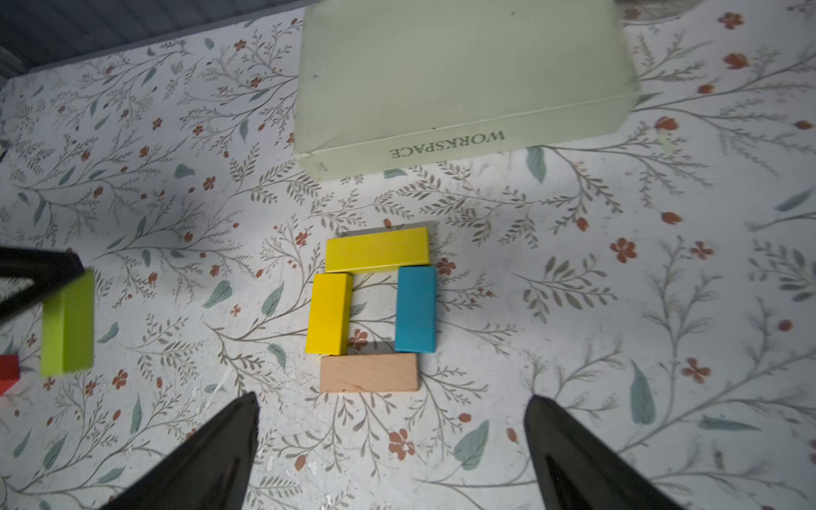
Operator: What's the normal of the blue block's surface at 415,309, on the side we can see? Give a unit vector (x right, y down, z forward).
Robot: [-0.20, -0.28, -0.94]
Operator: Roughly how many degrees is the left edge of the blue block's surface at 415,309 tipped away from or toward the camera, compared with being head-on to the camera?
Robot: Away by 10 deg.
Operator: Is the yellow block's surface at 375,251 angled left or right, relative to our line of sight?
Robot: Left.
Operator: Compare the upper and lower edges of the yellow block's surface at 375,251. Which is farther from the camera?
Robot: Upper.
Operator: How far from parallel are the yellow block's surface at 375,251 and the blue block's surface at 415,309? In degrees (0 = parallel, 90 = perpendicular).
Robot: 1 deg.
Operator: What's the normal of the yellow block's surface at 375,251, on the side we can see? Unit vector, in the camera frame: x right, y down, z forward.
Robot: [-0.18, -0.27, -0.94]
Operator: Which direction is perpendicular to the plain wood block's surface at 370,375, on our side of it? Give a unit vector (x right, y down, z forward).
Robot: [-0.19, -0.28, -0.94]
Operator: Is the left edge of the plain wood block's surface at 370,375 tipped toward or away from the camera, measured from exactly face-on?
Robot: Away.
